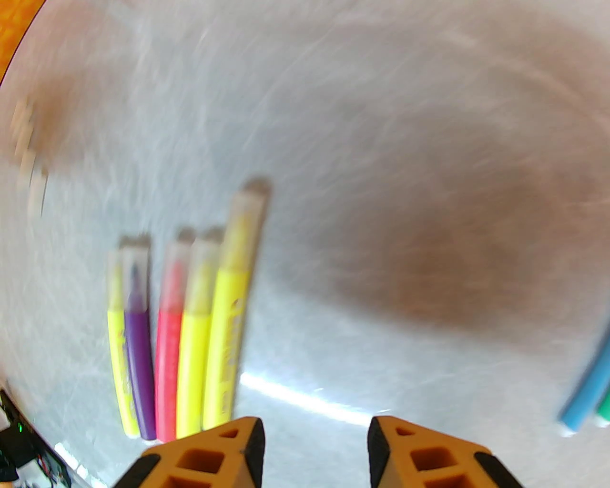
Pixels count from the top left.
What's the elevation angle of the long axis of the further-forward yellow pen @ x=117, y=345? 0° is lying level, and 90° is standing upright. 2°
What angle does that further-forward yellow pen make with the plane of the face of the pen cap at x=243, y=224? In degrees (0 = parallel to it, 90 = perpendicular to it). 1°
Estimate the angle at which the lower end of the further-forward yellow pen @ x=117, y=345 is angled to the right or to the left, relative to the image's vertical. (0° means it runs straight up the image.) Right by 5°
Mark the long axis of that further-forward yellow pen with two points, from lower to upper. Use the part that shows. x=133, y=437 and x=115, y=250
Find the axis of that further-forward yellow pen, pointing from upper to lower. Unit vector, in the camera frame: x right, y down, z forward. (-0.07, 1.00, 0.01)
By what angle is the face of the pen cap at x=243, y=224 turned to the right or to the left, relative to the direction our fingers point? Left by 12°
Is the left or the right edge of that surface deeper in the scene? Left
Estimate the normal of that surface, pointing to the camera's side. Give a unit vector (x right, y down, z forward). (-0.21, 0.00, -0.98)
